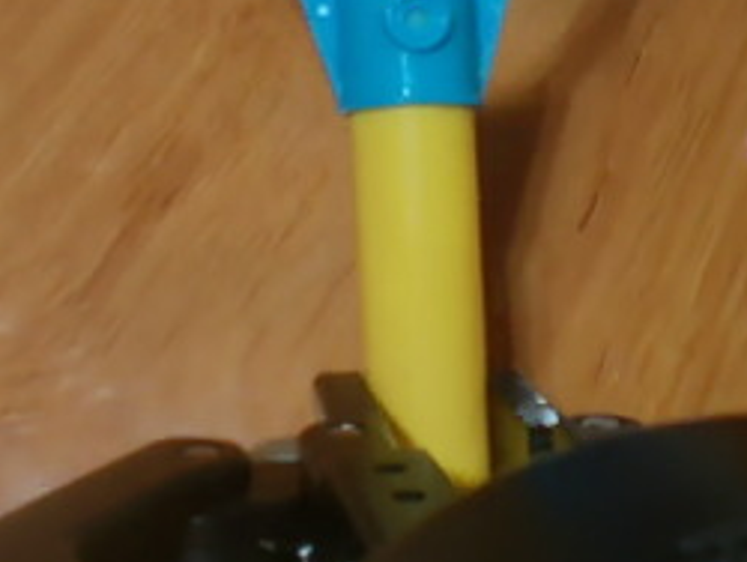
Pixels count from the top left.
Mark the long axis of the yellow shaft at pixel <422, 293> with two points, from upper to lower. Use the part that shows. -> <408, 107> and <437, 487>
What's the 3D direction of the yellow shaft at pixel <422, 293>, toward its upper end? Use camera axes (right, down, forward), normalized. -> x=-0.06, y=-1.00, z=-0.03
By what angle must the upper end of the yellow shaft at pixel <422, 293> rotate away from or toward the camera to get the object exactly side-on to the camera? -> Turn it away from the camera by 3°.
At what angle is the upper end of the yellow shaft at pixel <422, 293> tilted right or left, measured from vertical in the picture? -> Left by 4°.
